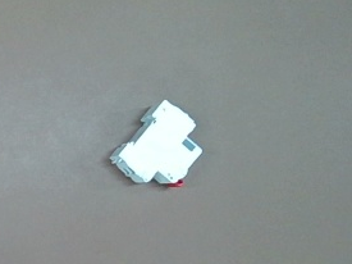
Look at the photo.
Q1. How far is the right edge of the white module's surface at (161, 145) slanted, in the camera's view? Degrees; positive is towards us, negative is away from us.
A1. -21

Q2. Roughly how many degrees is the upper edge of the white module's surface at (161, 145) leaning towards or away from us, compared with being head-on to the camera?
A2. 5° away

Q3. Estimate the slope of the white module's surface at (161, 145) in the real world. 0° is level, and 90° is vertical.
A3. 1°

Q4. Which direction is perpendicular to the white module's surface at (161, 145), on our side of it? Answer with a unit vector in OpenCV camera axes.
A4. (0.38, -0.11, -0.92)

